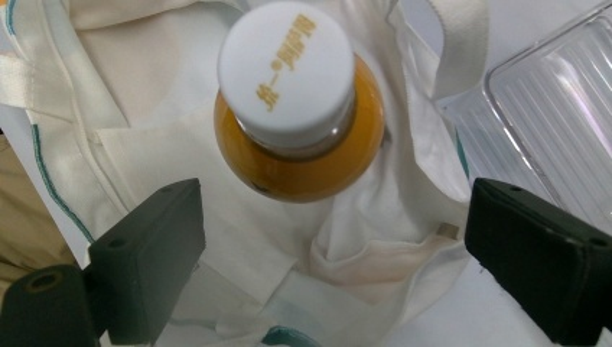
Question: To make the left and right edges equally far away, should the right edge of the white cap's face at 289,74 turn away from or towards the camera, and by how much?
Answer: turn it 5° away from the camera

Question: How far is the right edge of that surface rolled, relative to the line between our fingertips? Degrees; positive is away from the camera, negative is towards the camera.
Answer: -2

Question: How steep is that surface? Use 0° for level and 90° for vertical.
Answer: 1°

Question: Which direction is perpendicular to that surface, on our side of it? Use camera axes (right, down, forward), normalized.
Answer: (-0.04, -0.07, -1.00)

